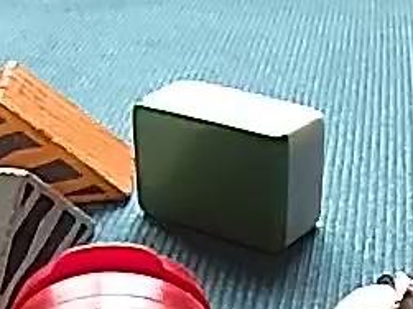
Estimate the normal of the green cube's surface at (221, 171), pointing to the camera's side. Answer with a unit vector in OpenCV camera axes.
(-0.56, 0.34, -0.76)
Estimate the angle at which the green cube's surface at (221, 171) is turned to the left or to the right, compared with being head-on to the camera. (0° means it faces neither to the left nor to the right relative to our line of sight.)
left by 36°
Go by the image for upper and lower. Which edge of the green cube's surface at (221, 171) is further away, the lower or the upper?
lower
